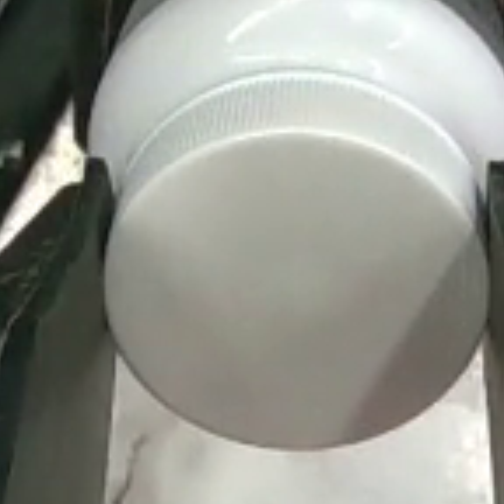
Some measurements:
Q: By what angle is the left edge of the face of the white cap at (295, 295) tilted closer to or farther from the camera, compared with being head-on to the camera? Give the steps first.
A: Normal (right, down, forward): x=-0.01, y=0.49, z=-0.87
Result: Closer to the camera by 1°.
